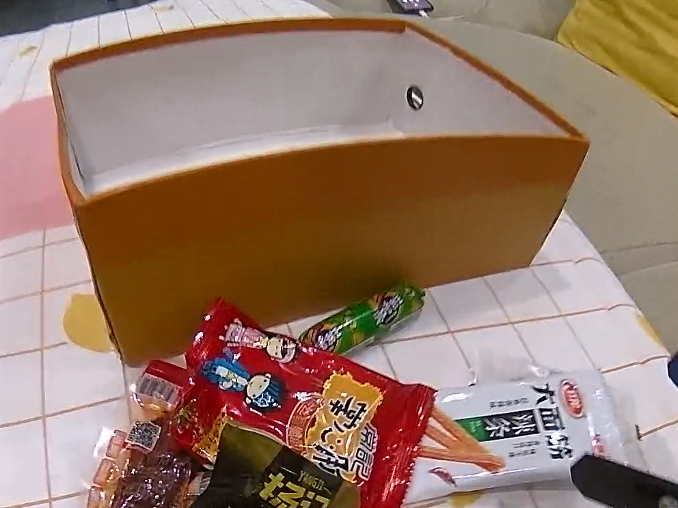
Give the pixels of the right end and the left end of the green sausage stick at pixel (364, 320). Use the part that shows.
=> (425, 292) and (303, 349)
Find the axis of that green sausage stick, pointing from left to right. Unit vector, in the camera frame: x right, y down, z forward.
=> x=0.77, y=-0.30, z=0.56
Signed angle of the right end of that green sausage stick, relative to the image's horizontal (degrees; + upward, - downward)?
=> 25
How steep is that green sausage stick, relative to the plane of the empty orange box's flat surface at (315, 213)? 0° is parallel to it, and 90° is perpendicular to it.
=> 12°
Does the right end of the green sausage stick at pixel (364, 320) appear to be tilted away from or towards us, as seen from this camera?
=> Away
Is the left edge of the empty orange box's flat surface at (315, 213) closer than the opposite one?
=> Yes
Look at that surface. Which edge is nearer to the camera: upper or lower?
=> Upper
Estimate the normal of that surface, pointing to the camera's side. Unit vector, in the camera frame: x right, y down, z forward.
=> x=0.43, y=0.63, z=-0.64
